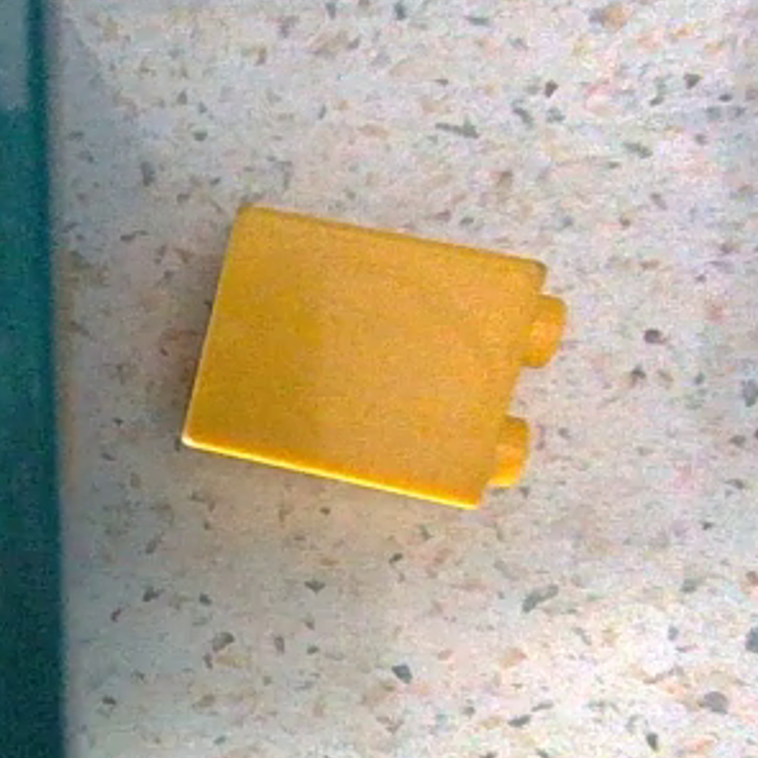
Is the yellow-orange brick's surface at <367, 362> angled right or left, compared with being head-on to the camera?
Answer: right
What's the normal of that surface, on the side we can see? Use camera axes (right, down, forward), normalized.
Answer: x=0.16, y=0.02, z=-0.99
